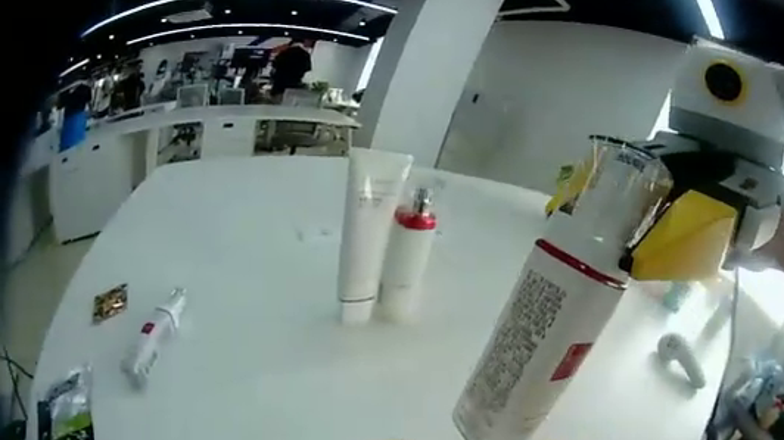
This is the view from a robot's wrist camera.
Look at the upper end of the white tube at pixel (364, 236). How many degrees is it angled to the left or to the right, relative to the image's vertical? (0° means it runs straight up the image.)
9° right
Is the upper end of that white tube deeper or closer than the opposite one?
closer
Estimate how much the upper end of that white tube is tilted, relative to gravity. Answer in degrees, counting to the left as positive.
2
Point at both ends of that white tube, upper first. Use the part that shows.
(382, 150) and (354, 324)
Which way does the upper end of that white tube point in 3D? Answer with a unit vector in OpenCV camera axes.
(0.18, -0.92, -0.34)
